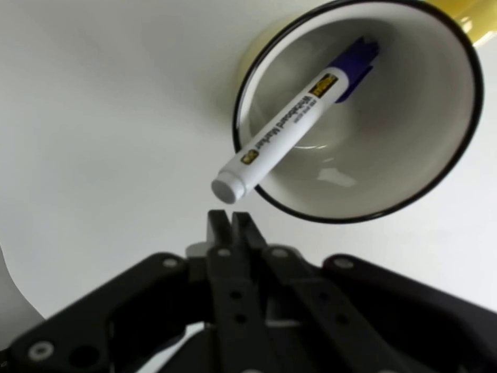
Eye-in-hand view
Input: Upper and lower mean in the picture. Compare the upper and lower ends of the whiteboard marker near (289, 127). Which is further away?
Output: Upper
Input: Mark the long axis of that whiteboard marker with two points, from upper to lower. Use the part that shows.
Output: (373, 41) and (218, 198)
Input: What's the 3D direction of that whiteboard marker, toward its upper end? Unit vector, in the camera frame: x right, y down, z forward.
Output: [0.57, -0.61, 0.55]
